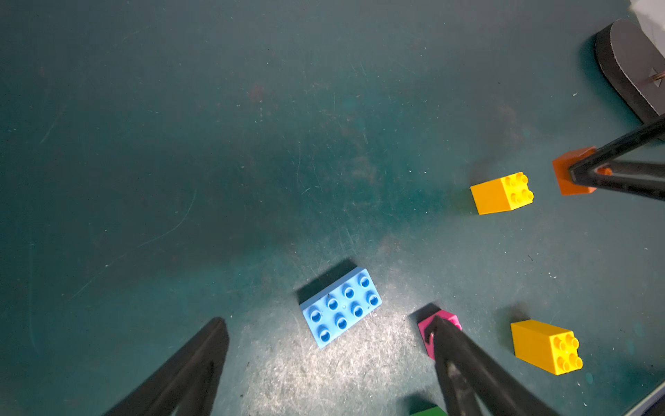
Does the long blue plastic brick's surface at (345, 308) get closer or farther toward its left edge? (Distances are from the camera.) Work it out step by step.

Normal (right, down, forward): x=0.25, y=-0.18, z=-0.95
Result: closer

